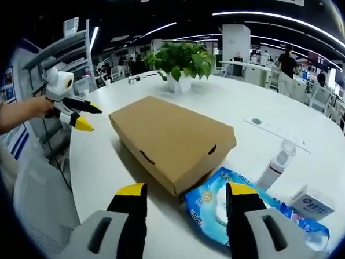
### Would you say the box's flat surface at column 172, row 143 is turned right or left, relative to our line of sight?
left

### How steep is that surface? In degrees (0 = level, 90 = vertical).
1°

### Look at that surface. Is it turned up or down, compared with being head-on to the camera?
up

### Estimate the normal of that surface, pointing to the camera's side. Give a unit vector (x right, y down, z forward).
(-0.13, -0.80, -0.58)

